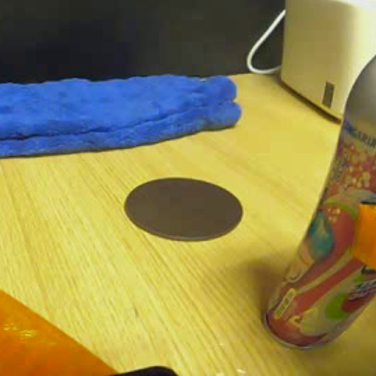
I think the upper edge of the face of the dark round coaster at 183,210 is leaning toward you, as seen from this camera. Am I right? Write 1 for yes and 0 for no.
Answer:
0
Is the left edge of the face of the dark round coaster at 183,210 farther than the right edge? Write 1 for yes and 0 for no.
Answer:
0
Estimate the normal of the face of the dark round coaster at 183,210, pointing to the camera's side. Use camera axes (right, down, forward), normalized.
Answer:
x=0.10, y=-0.86, z=-0.49
